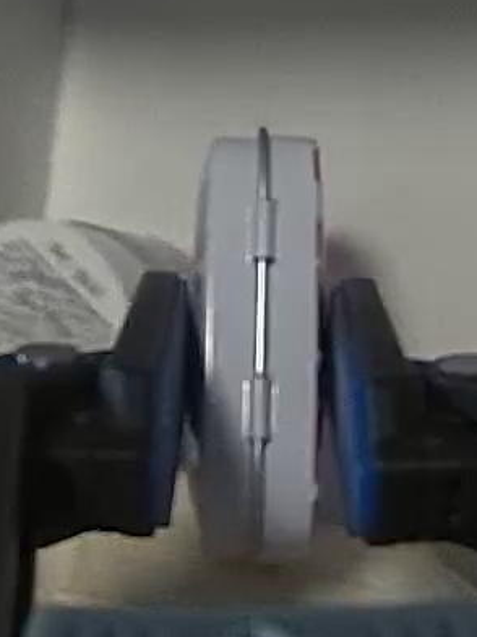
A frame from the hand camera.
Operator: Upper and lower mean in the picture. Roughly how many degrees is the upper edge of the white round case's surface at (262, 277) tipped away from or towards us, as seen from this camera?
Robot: 20 degrees away
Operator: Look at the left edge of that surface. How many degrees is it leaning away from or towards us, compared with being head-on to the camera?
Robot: 1 degree away
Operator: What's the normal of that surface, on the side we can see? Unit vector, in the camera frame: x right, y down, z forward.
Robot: x=-0.04, y=-0.32, z=-0.95
